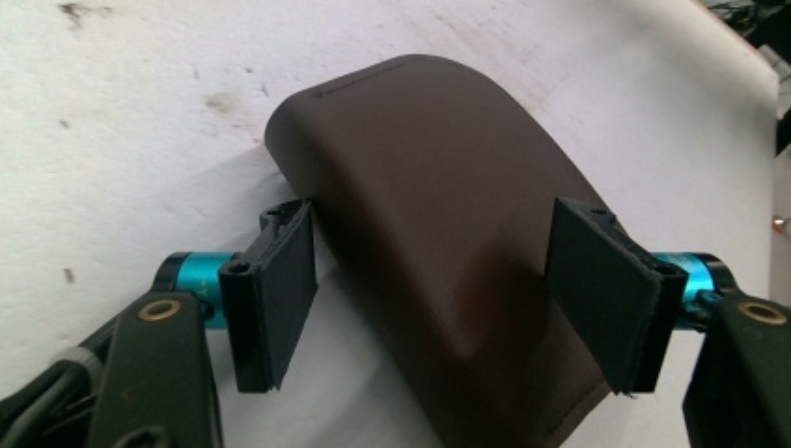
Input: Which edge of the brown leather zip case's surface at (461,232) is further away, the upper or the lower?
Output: upper
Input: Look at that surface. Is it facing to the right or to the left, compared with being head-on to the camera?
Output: right
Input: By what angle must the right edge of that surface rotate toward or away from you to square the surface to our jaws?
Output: turn it toward me by 24 deg
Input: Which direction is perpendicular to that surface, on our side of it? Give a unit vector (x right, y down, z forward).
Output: (0.41, -0.42, -0.81)
